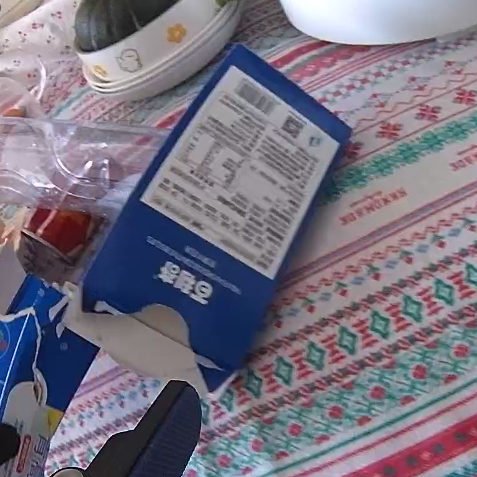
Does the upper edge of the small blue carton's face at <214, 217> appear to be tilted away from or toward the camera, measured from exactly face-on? away from the camera
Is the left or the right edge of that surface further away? the right edge
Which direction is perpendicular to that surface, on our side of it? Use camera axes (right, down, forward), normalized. (0.26, -0.12, -0.96)
